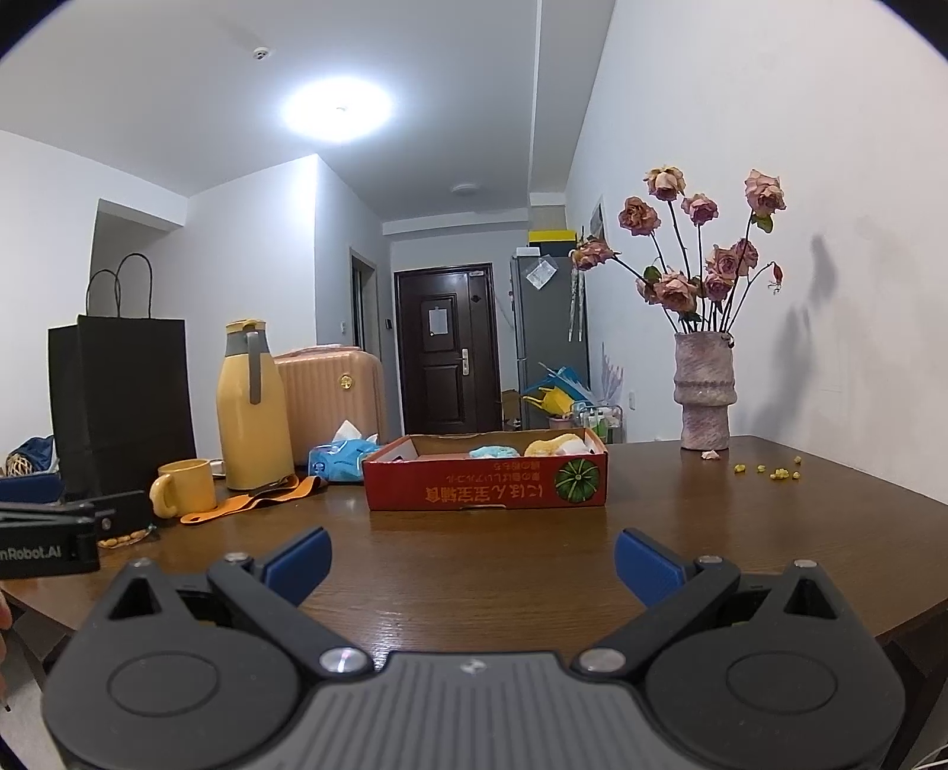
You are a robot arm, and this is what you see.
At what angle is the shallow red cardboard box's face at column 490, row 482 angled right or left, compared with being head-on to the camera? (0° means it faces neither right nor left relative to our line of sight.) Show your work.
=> Normal (right, down, forward): [-0.14, 0.11, -0.98]
Result: left by 6°
